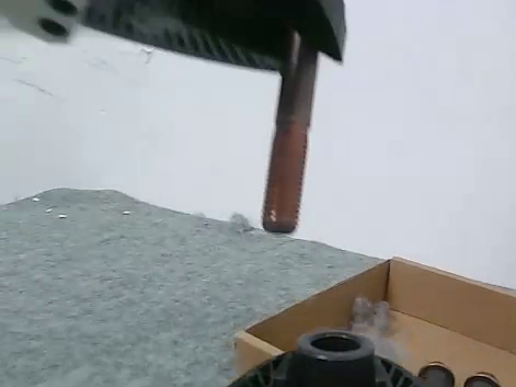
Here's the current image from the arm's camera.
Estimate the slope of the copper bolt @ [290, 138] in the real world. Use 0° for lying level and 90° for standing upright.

74 degrees

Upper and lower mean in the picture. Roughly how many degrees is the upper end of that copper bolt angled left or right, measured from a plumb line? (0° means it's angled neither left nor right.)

Right by 7 degrees

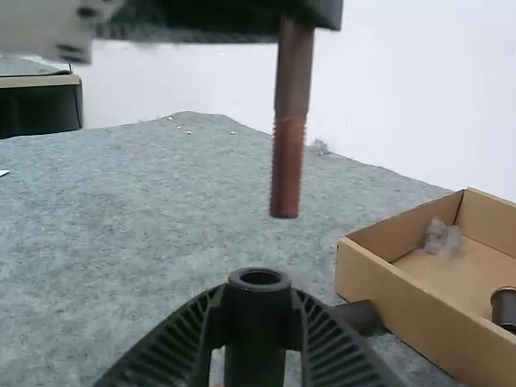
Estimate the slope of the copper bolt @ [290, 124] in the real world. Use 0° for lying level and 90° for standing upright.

77 degrees

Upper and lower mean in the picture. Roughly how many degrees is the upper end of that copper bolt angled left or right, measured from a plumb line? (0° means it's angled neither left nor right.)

Right by 2 degrees

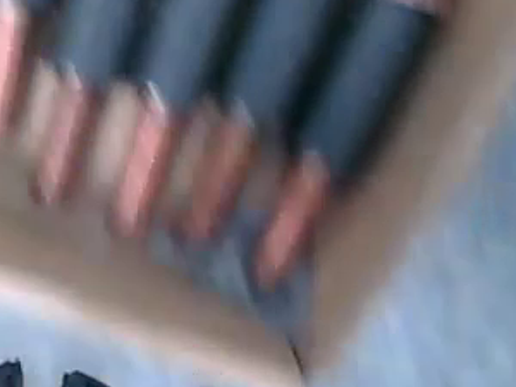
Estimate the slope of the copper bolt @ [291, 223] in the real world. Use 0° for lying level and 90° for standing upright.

10 degrees

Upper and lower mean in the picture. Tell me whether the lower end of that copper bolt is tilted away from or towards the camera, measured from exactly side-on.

Away from the camera

